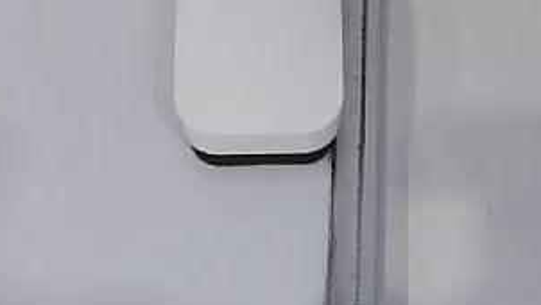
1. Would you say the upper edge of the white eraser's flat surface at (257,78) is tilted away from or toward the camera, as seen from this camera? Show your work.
Normal (right, down, forward): x=-0.08, y=-0.59, z=-0.80
Result: away
